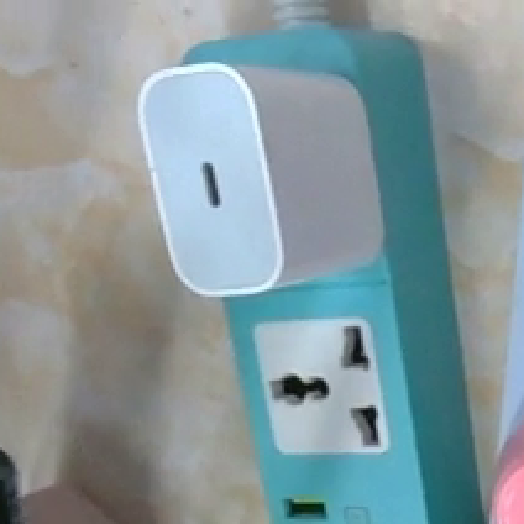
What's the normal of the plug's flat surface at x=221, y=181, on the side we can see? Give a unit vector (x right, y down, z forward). (-0.56, 0.12, -0.82)
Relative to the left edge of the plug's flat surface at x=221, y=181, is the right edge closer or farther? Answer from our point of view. Closer
